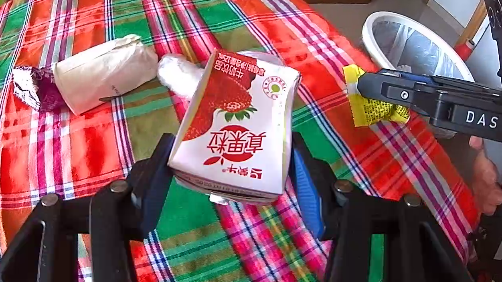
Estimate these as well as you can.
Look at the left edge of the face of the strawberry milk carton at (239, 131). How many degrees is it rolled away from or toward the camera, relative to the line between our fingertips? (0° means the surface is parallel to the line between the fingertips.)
Toward the camera by 1°.

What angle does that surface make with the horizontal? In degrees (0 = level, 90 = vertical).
6°.

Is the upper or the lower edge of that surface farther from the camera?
The upper edge.

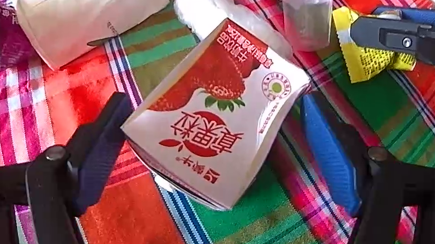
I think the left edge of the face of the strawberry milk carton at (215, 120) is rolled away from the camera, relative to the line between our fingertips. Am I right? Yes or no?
No.

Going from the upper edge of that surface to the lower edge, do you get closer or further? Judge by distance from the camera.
Closer.

